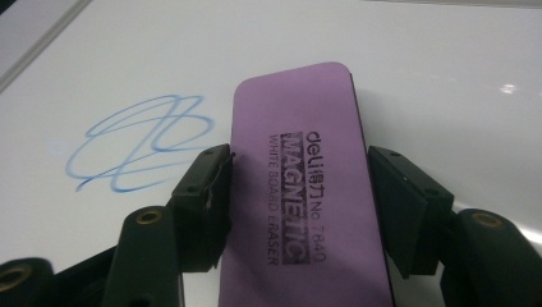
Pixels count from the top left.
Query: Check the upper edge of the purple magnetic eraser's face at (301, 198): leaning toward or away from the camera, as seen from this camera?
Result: Away
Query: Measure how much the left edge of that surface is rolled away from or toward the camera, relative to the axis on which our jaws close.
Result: Away by 15 deg
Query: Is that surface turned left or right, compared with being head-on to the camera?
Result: Left
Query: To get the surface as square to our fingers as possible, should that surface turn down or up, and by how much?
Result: Turn it down by 42 deg
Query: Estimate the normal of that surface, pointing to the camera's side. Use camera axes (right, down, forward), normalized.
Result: [-0.24, -0.41, -0.88]
